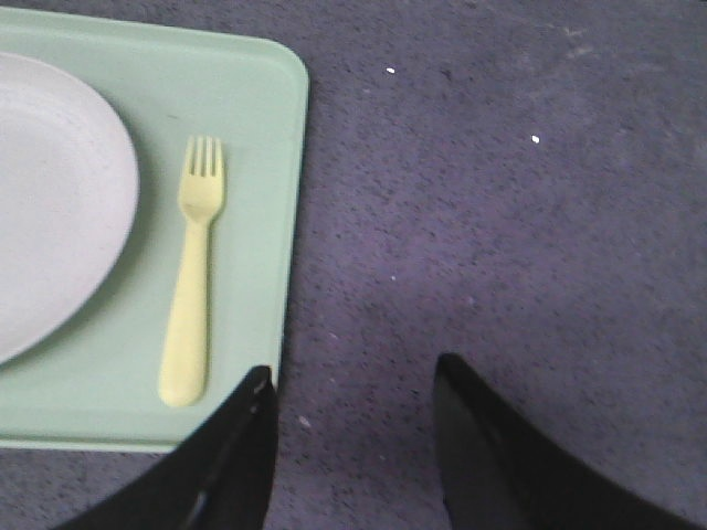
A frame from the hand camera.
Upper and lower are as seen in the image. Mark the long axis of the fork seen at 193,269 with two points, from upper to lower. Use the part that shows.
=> 205,136 and 181,405
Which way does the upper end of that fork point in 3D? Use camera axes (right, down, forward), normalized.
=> [-0.04, -0.92, 0.40]
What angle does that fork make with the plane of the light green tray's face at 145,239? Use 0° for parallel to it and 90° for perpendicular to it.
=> 1°
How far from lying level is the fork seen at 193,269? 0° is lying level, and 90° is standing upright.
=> 1°
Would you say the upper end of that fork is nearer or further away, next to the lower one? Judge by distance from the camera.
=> further away
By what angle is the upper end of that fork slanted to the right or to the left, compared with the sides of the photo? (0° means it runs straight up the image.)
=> 5° right
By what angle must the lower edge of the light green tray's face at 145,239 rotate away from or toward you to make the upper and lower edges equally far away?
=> turn it 25° away from me
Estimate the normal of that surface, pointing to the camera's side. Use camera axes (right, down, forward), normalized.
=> [0.12, -0.38, -0.92]
